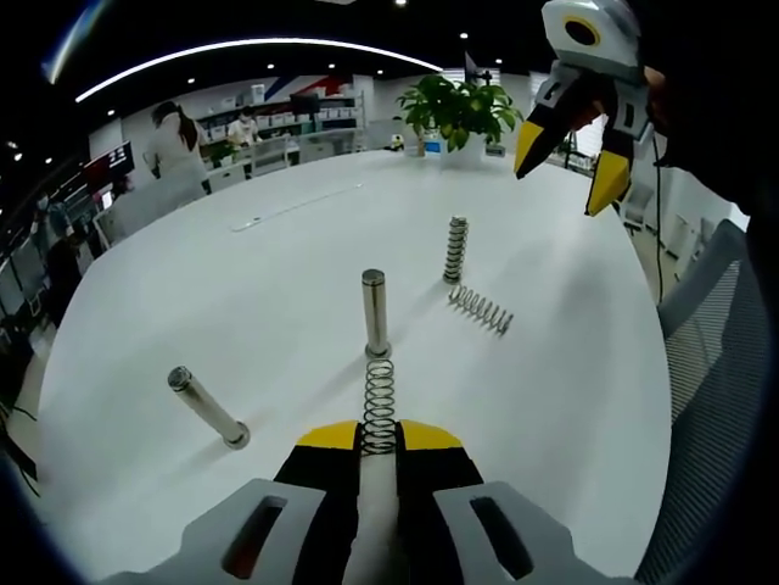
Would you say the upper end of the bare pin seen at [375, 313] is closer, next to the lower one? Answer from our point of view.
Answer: yes
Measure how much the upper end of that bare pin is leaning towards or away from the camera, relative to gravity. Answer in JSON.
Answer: {"direction": "towards", "degrees": 1}
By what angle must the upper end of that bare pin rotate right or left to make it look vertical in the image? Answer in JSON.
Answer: {"turn": "right", "degrees": 4}
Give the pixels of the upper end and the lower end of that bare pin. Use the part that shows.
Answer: [372, 269] and [378, 358]
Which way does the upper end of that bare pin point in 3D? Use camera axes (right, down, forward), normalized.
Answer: x=-0.01, y=-0.79, z=-0.61
